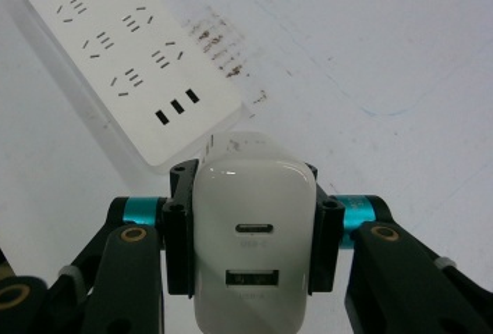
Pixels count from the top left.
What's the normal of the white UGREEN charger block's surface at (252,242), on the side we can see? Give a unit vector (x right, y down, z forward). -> (0.11, 0.23, -0.97)
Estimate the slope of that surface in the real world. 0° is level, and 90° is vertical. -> 26 degrees
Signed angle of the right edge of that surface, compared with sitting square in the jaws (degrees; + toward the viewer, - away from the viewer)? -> 1
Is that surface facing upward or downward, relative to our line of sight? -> Down
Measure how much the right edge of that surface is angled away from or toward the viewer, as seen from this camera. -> 8 degrees away
